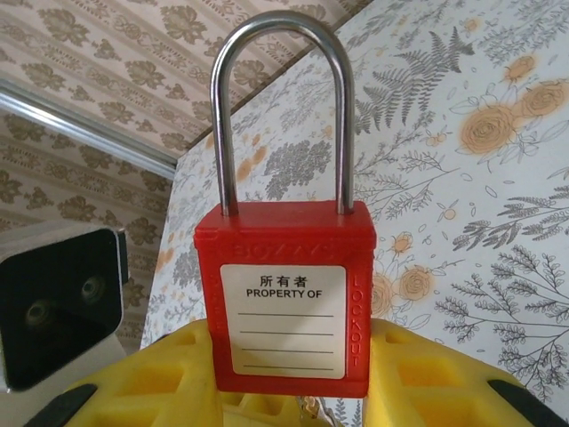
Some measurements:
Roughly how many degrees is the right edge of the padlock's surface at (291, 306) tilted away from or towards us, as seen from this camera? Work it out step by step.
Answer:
Normal (right, down, forward): x=-0.06, y=0.31, z=-0.95
Result: Towards us by 3°.
